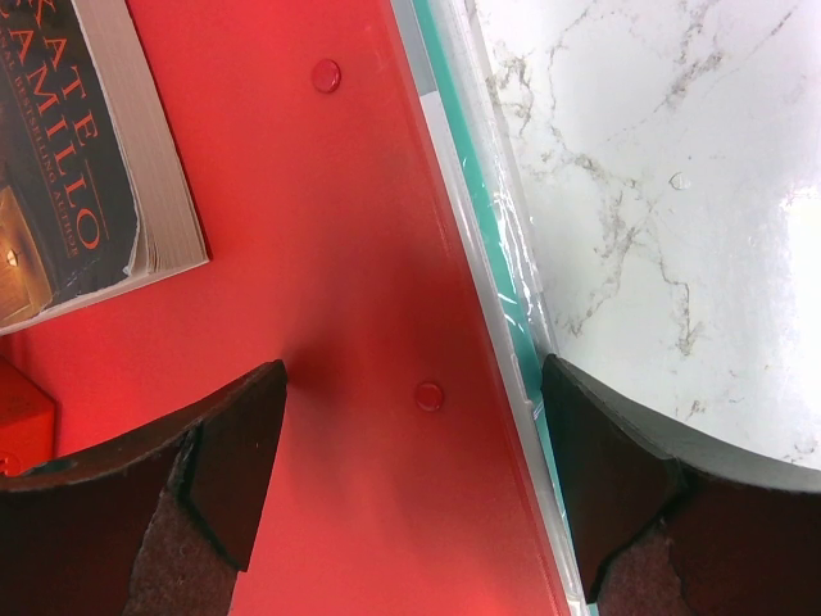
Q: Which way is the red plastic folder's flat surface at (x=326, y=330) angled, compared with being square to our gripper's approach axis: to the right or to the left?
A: left
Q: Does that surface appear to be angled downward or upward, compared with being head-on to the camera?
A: down
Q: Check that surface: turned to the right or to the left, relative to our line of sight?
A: left
